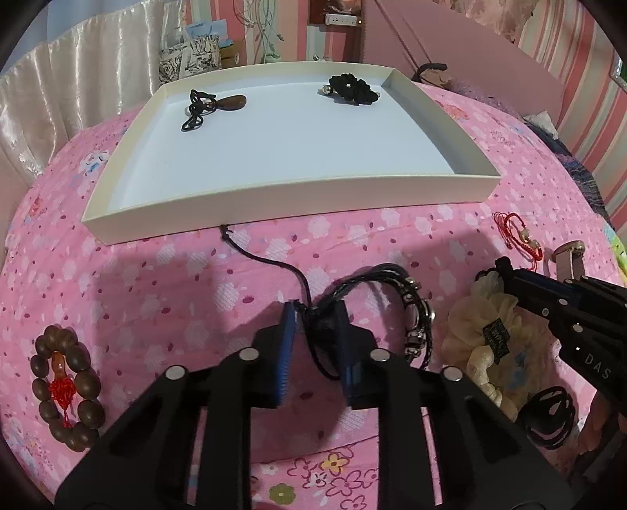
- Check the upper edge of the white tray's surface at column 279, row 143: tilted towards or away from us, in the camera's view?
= Away from us
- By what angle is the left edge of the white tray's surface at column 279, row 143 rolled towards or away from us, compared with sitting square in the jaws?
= Towards us by 2°
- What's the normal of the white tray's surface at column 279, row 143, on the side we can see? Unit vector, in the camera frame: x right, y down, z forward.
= (0.06, -0.47, -0.88)
